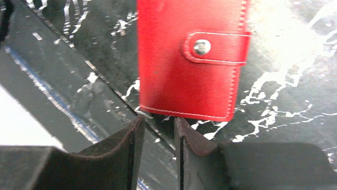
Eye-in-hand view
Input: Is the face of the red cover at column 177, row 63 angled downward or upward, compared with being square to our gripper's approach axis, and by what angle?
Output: Up by 31 degrees
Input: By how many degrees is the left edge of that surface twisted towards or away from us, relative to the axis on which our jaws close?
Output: Away by 19 degrees
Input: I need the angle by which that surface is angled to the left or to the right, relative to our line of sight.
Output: Left by 15 degrees
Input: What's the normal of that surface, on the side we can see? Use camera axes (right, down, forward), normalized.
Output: [-0.30, 0.29, -0.91]
